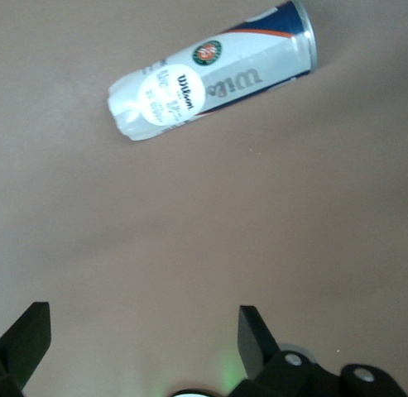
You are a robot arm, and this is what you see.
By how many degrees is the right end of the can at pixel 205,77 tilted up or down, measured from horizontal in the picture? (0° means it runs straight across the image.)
23 degrees up
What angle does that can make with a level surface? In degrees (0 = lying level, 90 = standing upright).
1 degree
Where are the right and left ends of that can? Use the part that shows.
313,32 and 113,117
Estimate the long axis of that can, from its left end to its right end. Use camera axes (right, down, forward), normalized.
x=0.94, y=-0.30, z=-0.17
